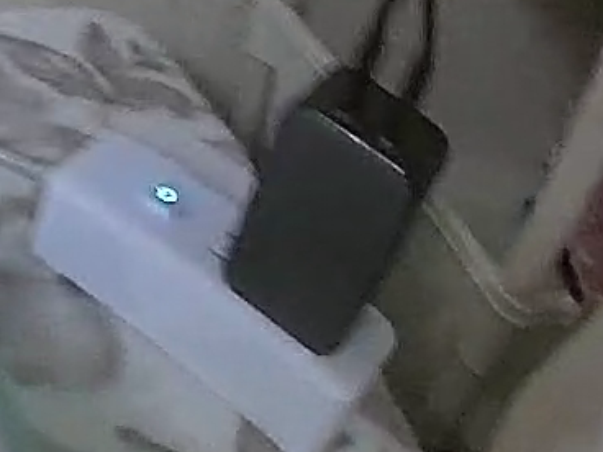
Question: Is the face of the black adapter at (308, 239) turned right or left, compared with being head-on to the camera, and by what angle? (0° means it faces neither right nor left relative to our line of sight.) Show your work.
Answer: Normal (right, down, forward): (-0.35, 0.44, -0.82)
Result: 23 deg left.

